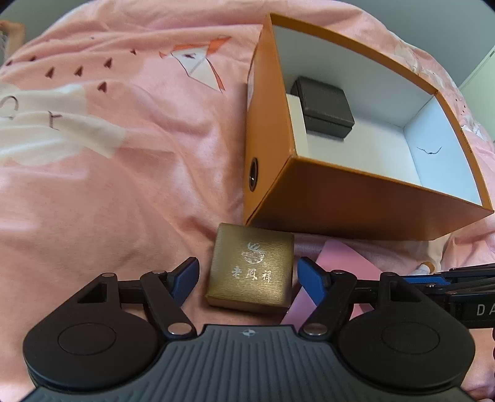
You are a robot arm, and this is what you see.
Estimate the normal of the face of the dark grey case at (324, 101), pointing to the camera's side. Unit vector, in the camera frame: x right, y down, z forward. x=0.22, y=-0.40, z=-0.89
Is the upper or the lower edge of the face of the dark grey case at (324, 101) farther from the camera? Upper
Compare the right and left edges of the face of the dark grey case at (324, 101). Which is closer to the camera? Left
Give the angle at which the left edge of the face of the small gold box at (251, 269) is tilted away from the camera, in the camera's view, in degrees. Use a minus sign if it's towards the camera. -5
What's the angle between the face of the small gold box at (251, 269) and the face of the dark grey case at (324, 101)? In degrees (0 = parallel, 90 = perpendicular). 9 deg
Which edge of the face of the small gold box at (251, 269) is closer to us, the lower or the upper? Lower
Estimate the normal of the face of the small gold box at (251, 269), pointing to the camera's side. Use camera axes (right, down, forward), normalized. x=0.07, y=-0.48, z=-0.87
